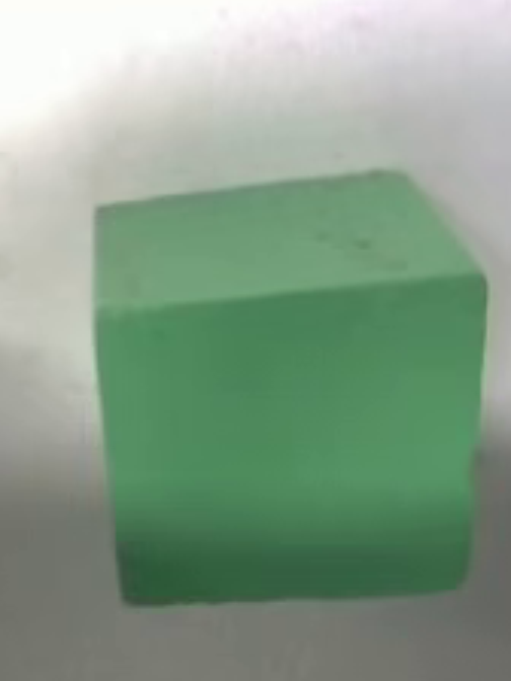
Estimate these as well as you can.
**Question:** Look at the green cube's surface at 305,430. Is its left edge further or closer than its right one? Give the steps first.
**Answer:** Normal (right, down, forward): (0.12, 0.35, -0.93)
Result: Closer.

